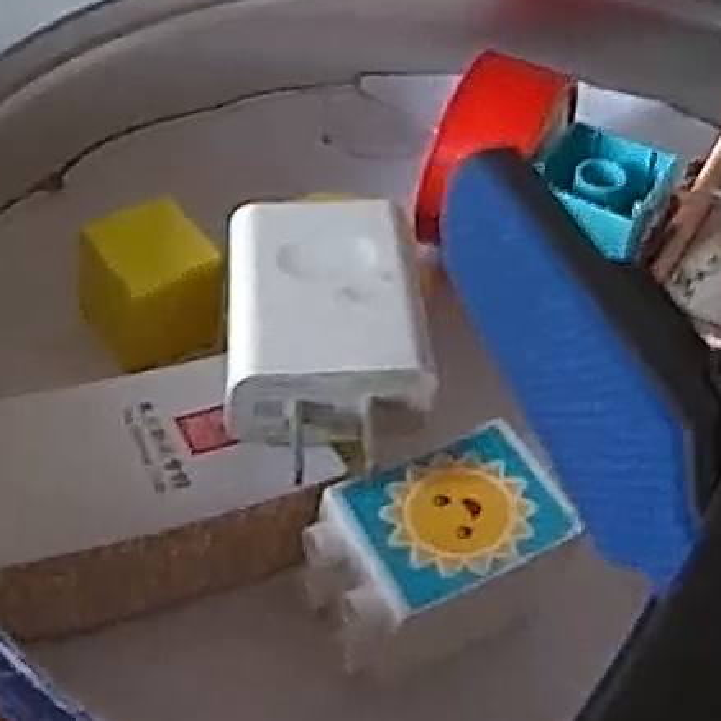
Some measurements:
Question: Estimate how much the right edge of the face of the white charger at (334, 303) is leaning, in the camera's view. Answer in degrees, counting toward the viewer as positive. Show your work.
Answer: Normal (right, down, forward): [0.12, -0.65, -0.75]
Result: -8

